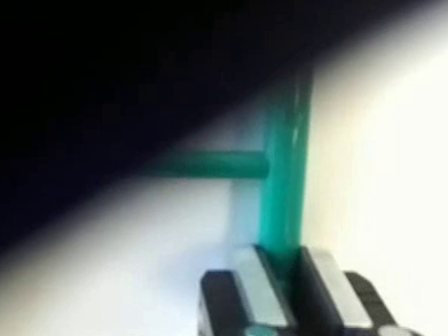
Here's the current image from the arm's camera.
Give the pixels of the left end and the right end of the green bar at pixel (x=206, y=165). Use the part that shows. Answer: (x=144, y=166) and (x=268, y=164)
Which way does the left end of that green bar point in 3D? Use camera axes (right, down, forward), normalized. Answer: [-1.00, 0.02, -0.10]
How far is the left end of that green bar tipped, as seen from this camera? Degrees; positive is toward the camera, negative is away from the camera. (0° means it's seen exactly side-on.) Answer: 4
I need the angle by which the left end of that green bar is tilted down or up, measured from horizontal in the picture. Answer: 1 degree down
